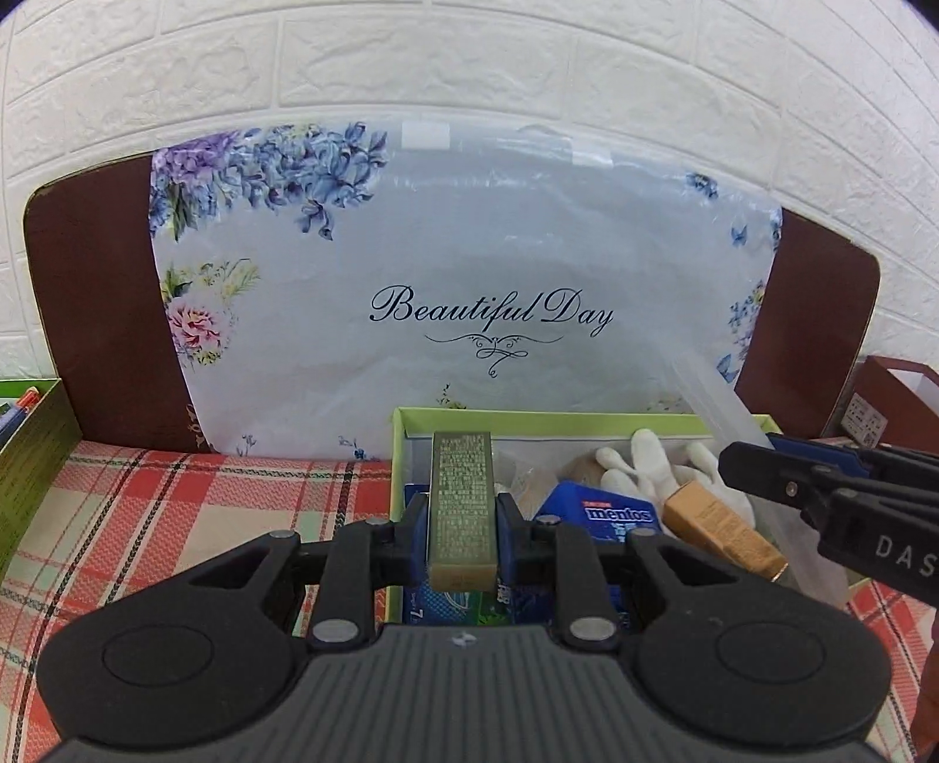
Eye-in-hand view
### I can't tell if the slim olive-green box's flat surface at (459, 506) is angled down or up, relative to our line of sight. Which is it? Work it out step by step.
Normal (right, down, forward): [-0.08, -0.75, -0.66]
Result: Up.

